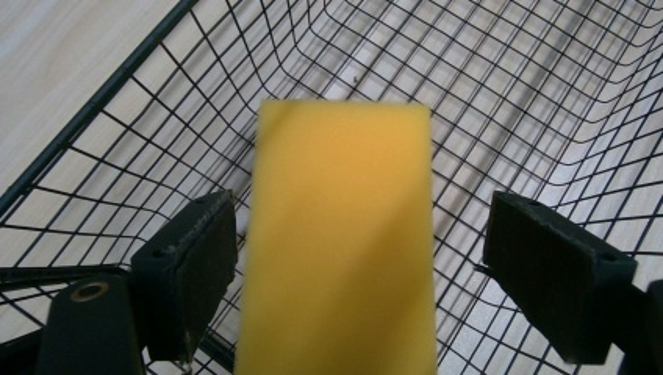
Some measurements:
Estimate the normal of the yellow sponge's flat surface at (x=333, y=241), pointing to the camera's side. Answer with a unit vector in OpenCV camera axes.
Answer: x=0.02, y=-0.24, z=-0.97
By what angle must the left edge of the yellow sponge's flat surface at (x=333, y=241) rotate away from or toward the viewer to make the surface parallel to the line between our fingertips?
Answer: Turn it away from the viewer by 1°
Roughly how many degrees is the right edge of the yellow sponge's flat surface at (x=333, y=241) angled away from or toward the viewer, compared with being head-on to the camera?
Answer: Away by 2°
